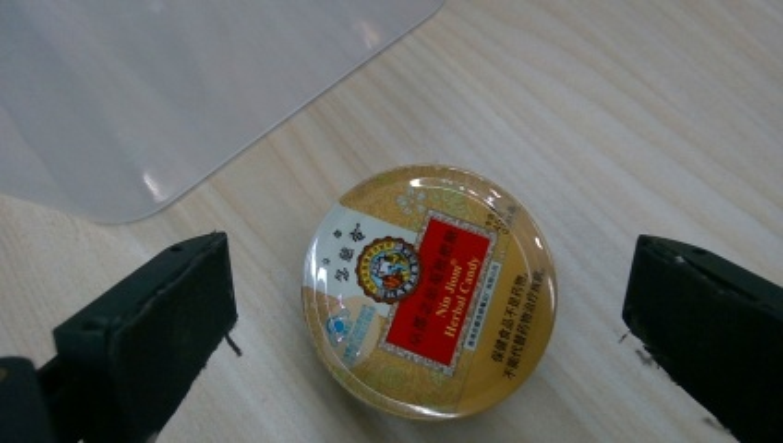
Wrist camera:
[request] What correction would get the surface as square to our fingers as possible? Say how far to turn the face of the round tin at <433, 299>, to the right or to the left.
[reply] 0°
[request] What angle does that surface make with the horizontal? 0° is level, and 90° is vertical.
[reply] 1°
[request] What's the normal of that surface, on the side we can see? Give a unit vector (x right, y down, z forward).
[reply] [0.00, -0.23, -0.97]
